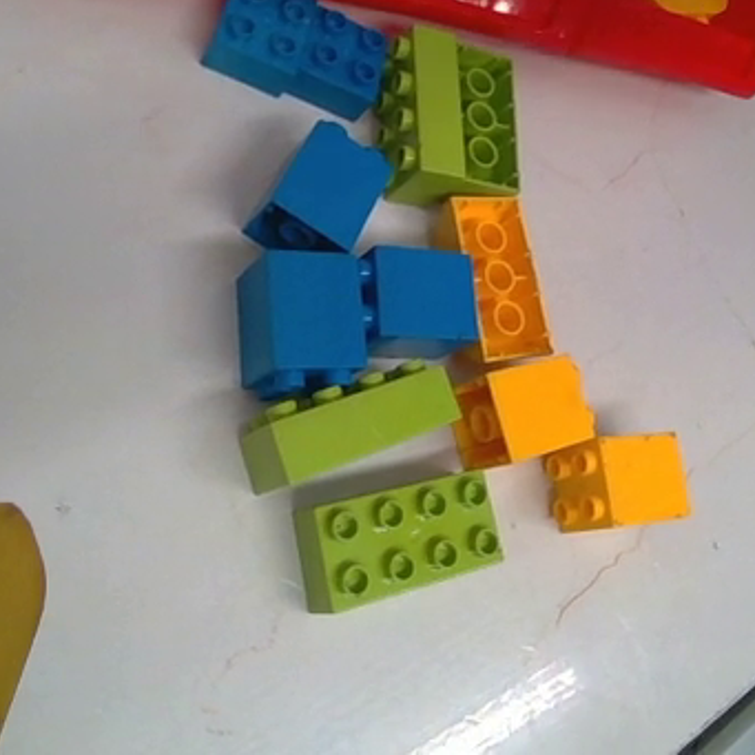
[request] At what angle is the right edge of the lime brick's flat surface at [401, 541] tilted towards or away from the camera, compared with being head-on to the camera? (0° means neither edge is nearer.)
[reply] 27 deg away from the camera.
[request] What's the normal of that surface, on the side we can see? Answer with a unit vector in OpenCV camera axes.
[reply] (0.42, -0.20, -0.88)
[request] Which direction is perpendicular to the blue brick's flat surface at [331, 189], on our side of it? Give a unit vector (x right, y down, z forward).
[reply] (0.42, -0.18, -0.89)
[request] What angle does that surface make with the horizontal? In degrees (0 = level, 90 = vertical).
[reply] 1 deg.
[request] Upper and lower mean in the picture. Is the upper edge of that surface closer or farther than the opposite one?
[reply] Farther.
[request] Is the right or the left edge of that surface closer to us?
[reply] The left edge.
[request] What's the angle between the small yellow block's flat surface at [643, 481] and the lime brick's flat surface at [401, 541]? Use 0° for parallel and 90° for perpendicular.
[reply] 1 deg.
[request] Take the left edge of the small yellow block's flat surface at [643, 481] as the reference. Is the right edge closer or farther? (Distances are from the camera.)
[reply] Farther.
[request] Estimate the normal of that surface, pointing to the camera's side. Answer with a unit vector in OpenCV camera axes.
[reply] (0.42, -0.19, -0.89)
